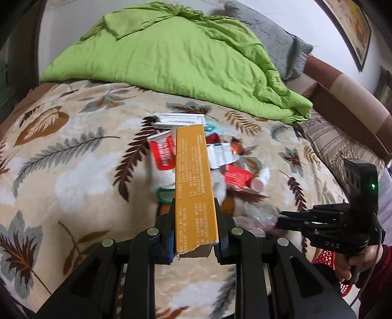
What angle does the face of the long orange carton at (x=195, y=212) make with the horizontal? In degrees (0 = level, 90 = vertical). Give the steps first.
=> Normal (right, down, forward): (-0.11, -0.70, -0.70)
Up: (0.30, -0.69, -0.66)
Result: 24°
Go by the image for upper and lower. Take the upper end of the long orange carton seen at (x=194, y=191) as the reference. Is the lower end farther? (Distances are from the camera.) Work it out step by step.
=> Ends: lower (x=199, y=257); upper (x=189, y=125)
Axis, upper to lower (right, down, forward): (0.07, 0.71, -0.70)
Result: no
